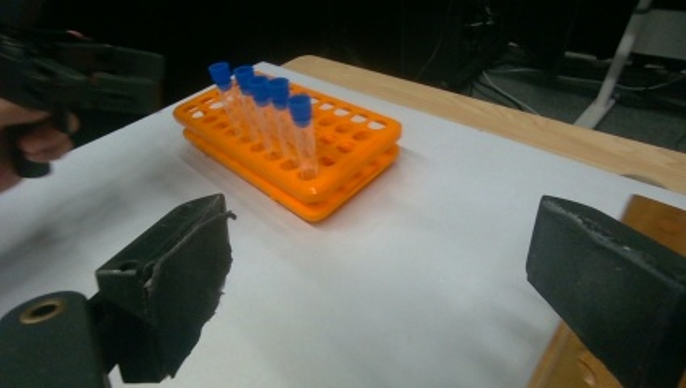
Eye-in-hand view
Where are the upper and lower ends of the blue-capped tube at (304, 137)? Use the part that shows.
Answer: (298, 94) and (310, 179)
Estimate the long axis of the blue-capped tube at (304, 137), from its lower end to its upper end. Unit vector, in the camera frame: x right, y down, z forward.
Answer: (-0.03, -0.68, -0.73)
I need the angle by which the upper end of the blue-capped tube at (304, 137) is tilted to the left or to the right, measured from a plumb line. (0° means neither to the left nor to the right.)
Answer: right by 4 degrees
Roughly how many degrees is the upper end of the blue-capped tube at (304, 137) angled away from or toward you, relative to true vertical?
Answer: toward by 5 degrees
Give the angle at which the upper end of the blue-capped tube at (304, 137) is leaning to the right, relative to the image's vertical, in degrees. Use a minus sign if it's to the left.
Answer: -8
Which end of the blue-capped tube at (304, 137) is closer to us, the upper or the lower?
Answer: upper
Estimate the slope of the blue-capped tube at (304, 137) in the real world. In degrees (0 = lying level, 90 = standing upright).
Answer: 84 degrees
